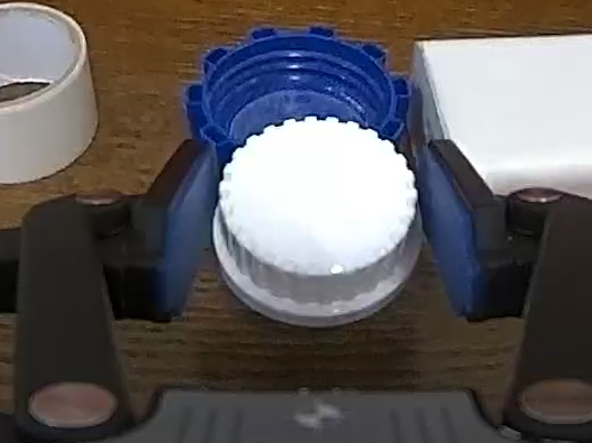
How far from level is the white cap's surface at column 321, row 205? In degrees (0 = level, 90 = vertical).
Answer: 8°
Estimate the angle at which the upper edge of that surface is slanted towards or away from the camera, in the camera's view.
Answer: Away by 32°
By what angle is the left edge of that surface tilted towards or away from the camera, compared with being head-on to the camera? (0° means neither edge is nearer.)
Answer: 0°
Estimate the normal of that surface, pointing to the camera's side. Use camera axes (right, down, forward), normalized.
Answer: (-0.02, -0.52, -0.85)
